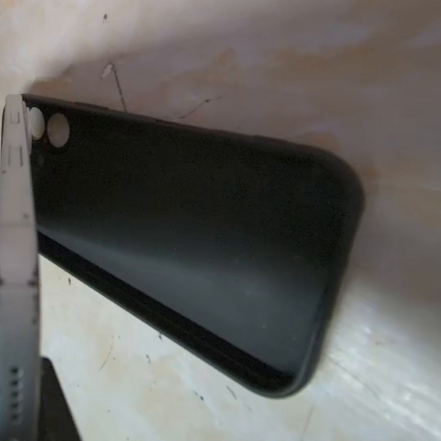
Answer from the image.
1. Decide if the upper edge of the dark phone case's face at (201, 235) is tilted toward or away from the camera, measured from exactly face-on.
Toward.
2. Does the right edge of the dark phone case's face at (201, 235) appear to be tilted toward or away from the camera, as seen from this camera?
Toward.
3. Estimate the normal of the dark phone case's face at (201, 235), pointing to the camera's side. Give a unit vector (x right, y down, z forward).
[-0.40, 0.22, -0.89]
